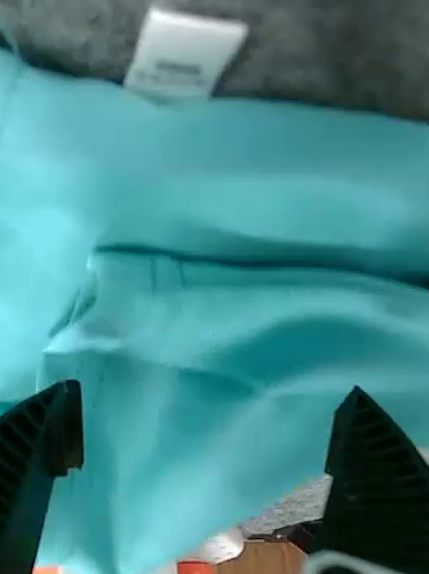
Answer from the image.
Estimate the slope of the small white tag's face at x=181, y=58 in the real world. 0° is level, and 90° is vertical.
14°
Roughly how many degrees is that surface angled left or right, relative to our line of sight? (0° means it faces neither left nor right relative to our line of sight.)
4° right
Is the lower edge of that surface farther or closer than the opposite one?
Farther
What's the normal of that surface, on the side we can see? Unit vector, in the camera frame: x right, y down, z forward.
[0.06, 0.90, -0.43]
